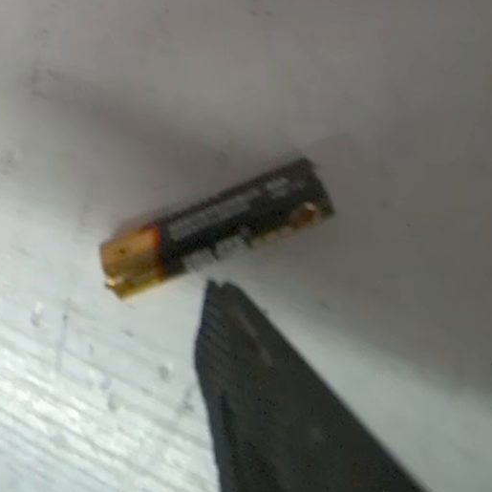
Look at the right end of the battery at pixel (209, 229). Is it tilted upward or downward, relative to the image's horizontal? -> upward
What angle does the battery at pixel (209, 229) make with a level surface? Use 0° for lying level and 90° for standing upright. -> 0°
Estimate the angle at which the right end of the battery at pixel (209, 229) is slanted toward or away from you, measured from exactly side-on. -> 8° toward me
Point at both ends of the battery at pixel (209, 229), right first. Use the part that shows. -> (322, 182) and (102, 273)
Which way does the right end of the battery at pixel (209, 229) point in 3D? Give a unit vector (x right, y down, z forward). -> (0.91, -0.40, -0.11)
